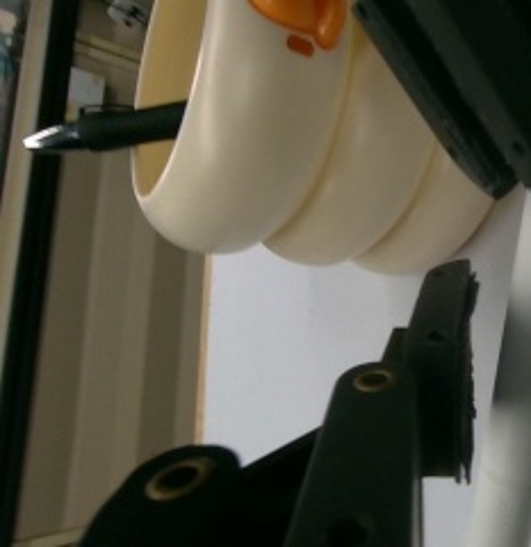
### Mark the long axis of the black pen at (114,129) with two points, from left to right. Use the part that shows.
(24,144) and (190,116)

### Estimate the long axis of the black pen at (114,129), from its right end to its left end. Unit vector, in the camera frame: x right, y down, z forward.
[-0.91, 0.18, 0.36]

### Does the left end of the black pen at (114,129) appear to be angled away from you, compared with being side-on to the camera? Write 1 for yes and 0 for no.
1

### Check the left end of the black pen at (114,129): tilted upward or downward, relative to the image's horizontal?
down

